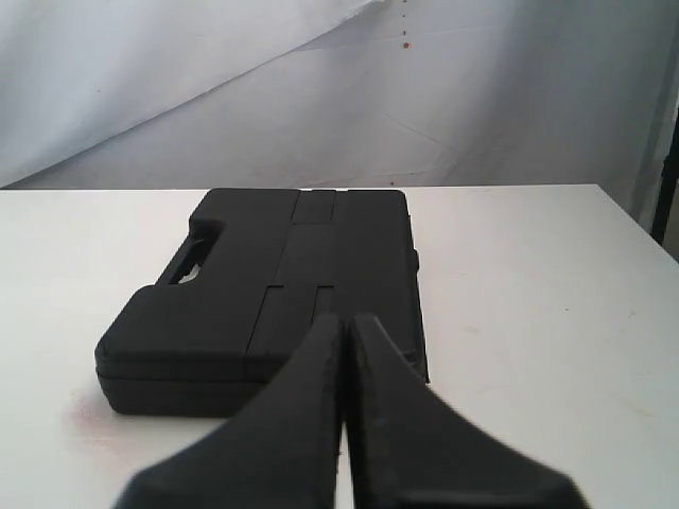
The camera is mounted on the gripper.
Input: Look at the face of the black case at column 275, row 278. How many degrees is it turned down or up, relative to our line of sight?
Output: 57 degrees up.
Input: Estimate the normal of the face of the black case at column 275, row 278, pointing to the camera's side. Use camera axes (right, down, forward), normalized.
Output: (-0.02, -0.86, -0.51)
